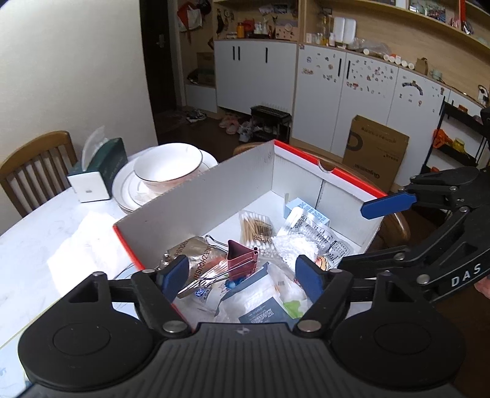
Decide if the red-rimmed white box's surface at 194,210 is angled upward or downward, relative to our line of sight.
down

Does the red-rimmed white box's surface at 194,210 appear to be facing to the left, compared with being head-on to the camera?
no

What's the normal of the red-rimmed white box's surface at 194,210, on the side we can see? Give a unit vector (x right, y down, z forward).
x=0.71, y=0.44, z=-0.56

